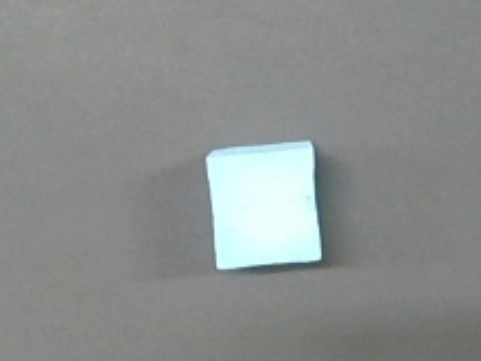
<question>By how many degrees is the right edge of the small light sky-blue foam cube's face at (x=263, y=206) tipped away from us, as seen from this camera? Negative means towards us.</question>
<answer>-1</answer>
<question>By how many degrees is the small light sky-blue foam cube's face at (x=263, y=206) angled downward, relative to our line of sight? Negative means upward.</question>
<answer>8</answer>
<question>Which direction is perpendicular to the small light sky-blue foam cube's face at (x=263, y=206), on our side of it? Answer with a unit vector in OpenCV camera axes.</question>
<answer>x=-0.05, y=0.12, z=-0.99</answer>
